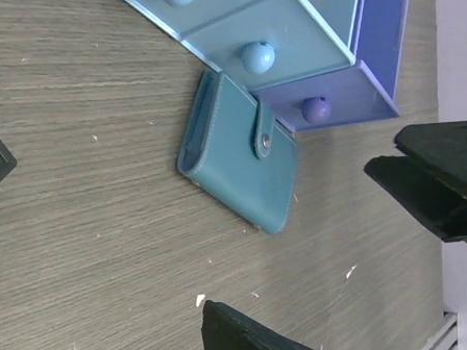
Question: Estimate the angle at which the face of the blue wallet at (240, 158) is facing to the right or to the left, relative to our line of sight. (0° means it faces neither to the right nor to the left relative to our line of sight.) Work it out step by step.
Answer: Normal (right, down, forward): [0.82, -0.09, -0.57]
Result: Right by 56 degrees.

